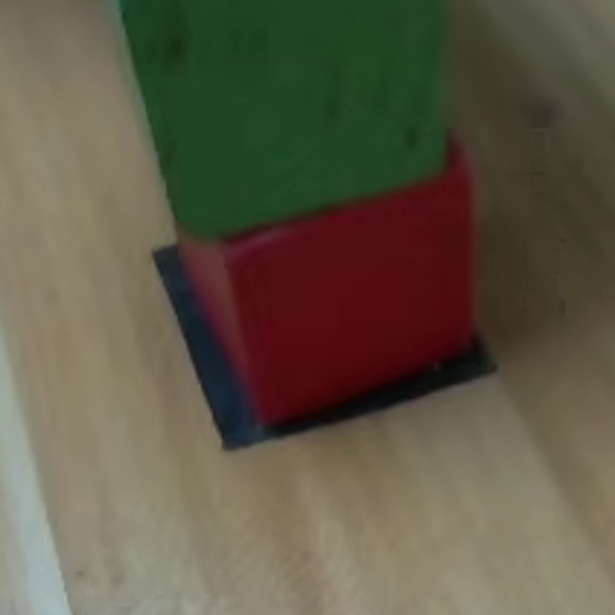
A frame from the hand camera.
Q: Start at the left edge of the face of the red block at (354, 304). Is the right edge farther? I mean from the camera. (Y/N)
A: Y
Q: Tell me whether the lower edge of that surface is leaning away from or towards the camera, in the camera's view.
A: away
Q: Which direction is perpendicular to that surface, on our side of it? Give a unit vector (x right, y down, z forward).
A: [0.35, 0.60, -0.72]
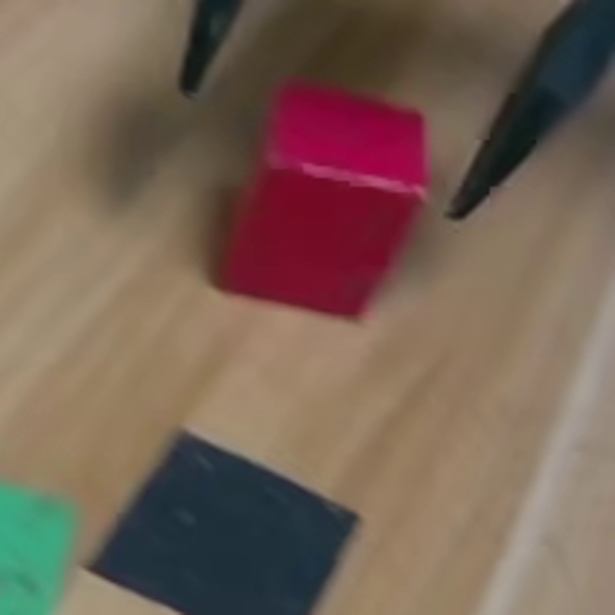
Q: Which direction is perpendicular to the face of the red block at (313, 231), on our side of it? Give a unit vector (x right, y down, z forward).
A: [-0.02, 0.59, -0.81]
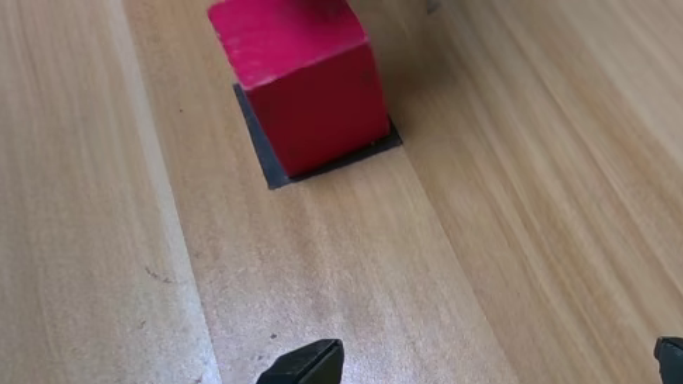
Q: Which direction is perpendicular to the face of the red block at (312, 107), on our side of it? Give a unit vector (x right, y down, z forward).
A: [0.35, 0.67, -0.65]
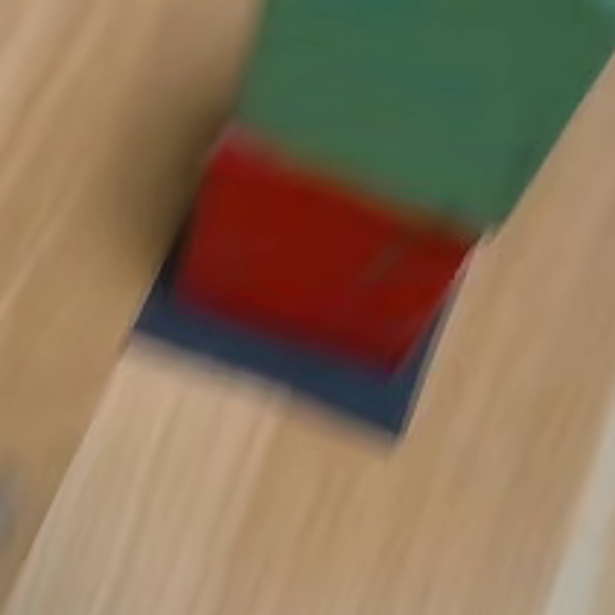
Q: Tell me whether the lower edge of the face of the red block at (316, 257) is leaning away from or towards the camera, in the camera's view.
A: away
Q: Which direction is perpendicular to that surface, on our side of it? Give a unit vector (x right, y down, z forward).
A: [-0.25, 0.75, -0.61]
